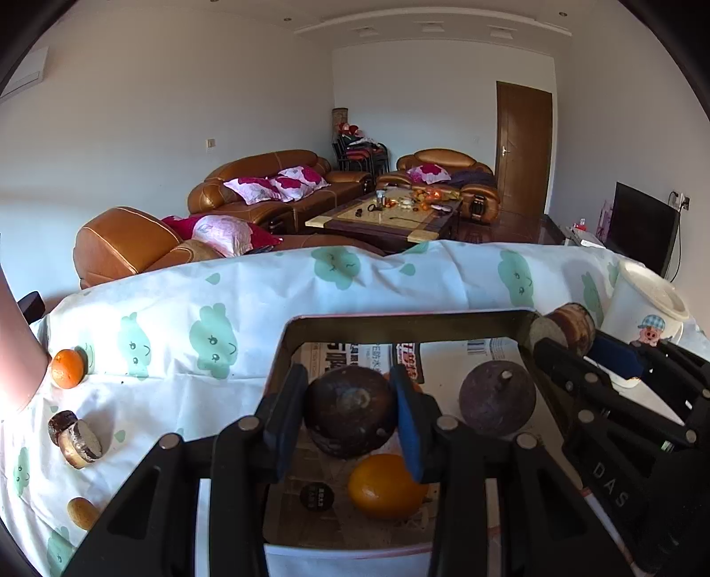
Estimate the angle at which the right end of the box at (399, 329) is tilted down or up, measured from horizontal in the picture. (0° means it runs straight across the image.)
2° up

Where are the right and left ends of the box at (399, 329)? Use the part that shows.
(538, 321) and (257, 332)

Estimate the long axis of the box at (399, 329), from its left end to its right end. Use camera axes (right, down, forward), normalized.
[1.00, -0.02, 0.03]

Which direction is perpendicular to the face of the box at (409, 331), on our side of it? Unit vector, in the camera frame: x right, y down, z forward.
[0.03, 0.62, -0.78]

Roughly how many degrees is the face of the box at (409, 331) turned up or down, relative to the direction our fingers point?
26° down

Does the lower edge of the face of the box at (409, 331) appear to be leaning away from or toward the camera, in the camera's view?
away

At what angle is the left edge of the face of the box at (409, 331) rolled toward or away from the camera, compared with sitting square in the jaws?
0°

